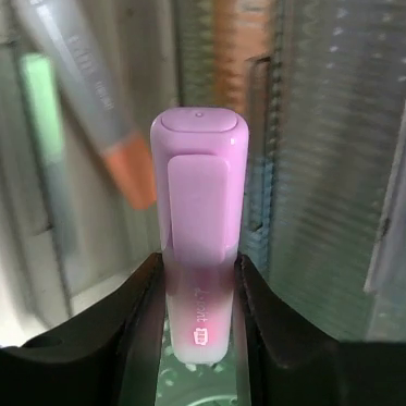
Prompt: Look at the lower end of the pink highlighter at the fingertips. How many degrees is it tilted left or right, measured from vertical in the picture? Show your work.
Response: Ends: lower (199, 363); upper (201, 107)
Result: Left by 1 deg

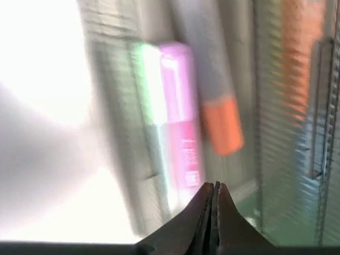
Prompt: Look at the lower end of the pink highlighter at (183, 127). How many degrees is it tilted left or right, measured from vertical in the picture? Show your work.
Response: Ends: lower (191, 207); upper (175, 42)
Result: Right by 6 deg

